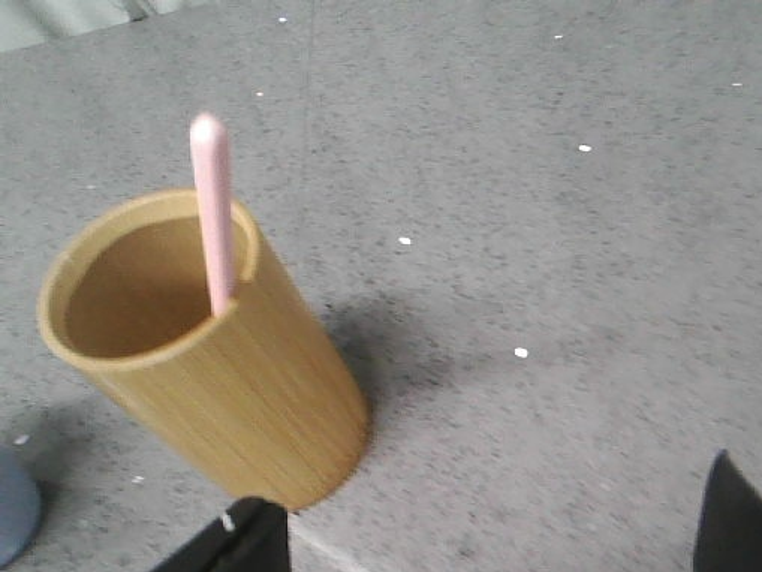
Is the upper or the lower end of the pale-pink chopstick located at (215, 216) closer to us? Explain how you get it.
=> Ends: upper (207, 113); lower (222, 314)
Axis, lower to upper (right, down, forward): (0.14, -0.57, -0.81)
Result: Upper
